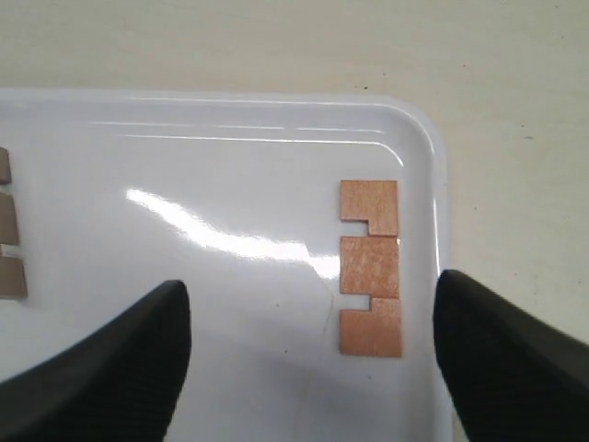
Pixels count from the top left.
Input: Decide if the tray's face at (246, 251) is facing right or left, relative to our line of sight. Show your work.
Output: Normal (right, down, forward): (-0.09, -0.16, -0.98)
Result: Left.
